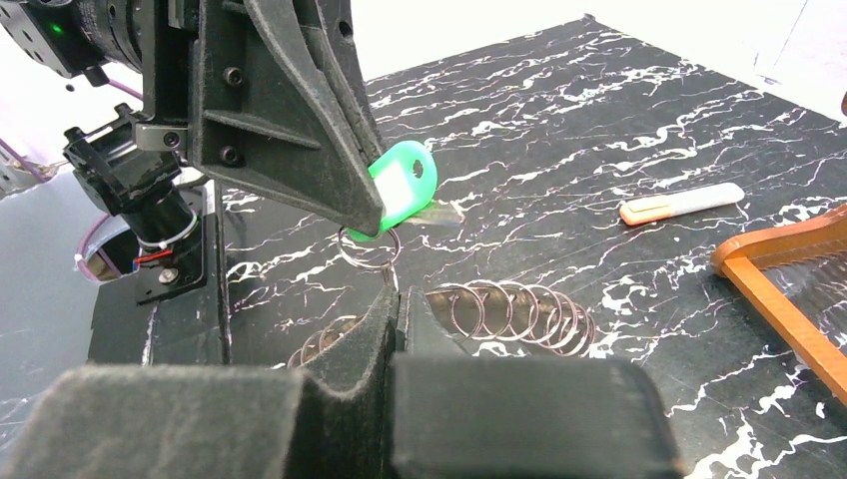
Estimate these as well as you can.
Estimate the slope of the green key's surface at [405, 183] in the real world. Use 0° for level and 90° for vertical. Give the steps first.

Normal (right, down, forward): x=-0.63, y=0.16, z=-0.76
Up: x=-0.14, y=-0.72, z=-0.68
Result: 61 degrees.

